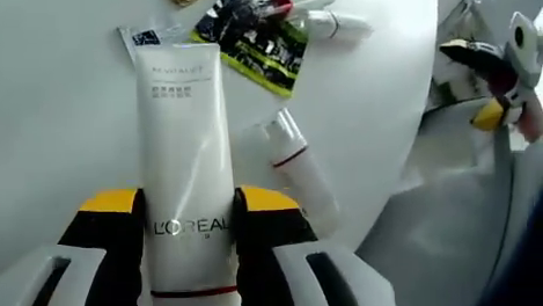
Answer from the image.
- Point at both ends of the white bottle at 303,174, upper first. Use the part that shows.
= 271,116 and 332,233
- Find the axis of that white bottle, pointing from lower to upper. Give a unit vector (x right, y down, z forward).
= [-0.50, -0.87, -0.02]
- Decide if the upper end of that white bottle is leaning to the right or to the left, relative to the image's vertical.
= left
